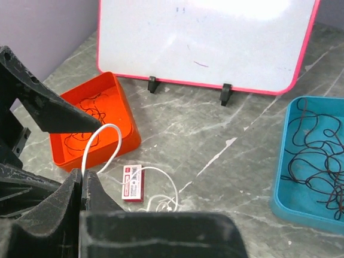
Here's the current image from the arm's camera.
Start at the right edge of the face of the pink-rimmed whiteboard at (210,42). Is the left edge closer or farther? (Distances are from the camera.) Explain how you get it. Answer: Normal (right, down, forward): x=-0.43, y=0.18, z=-0.89
Result: farther
